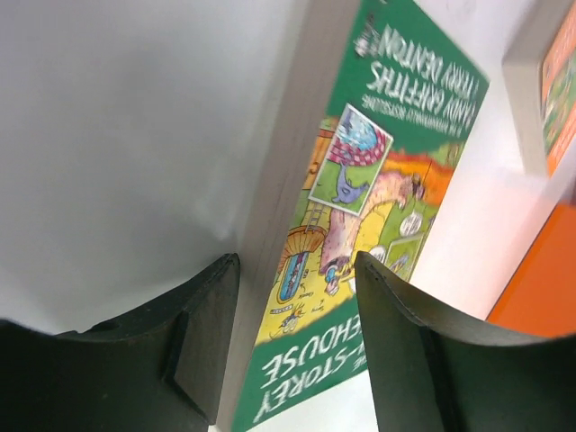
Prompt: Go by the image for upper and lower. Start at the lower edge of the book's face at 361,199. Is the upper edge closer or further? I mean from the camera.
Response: Closer

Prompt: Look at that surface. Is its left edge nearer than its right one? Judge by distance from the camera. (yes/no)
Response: Yes

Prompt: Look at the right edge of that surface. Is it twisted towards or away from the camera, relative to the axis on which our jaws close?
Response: Away

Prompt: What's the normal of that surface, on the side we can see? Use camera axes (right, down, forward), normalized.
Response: (0.66, 0.35, -0.66)

